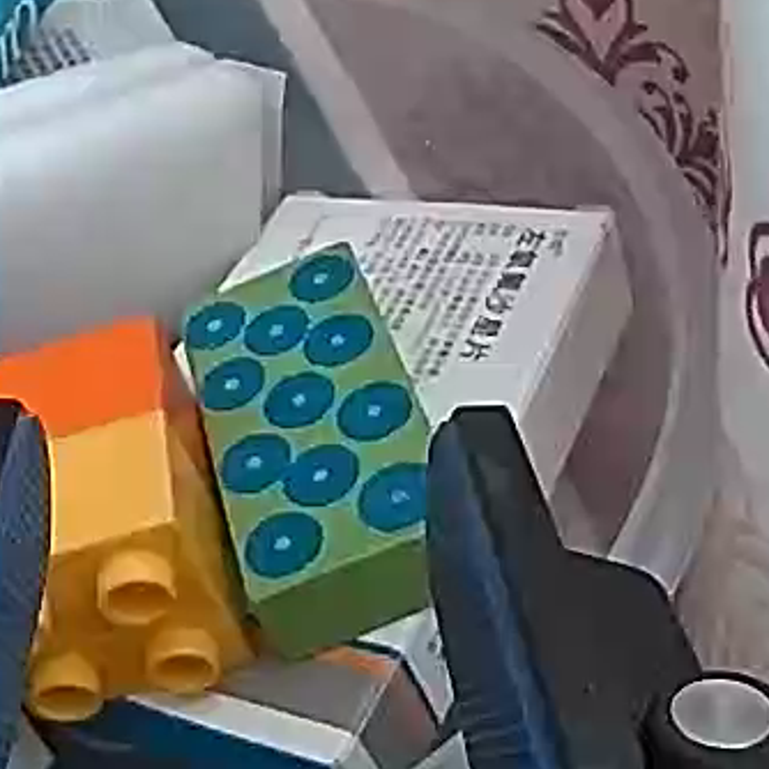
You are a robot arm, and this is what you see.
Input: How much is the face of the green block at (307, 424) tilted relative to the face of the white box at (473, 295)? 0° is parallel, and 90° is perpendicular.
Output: 10 deg
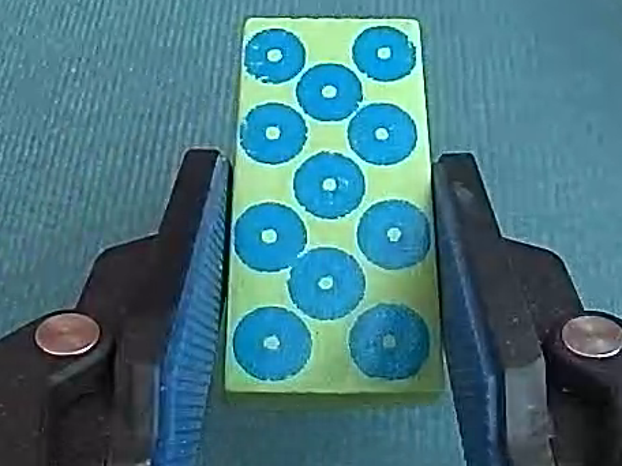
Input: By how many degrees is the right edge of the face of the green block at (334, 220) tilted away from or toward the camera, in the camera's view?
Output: toward by 1 deg
